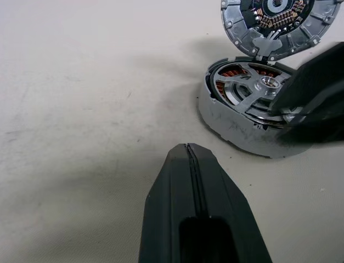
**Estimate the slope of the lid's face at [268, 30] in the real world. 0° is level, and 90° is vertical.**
71°

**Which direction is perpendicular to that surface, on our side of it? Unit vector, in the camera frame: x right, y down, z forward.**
x=-0.38, y=0.38, z=-0.84

